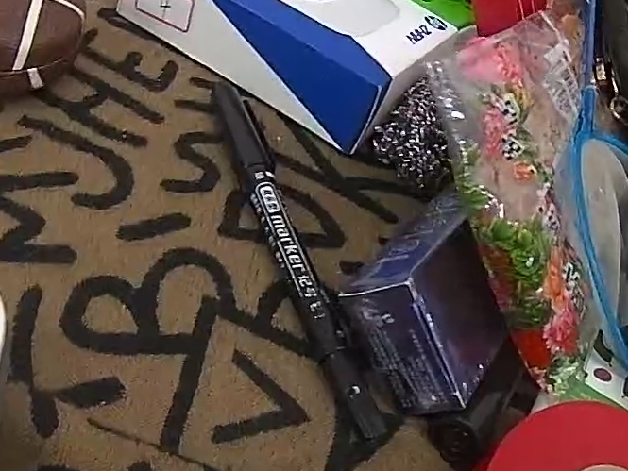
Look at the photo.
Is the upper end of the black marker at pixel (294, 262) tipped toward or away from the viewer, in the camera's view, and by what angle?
38° away
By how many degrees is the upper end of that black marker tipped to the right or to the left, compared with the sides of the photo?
23° left
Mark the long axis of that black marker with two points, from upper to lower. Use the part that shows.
(222, 81) and (374, 440)
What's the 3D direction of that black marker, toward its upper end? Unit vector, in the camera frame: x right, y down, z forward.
x=-0.34, y=-0.73, z=0.59
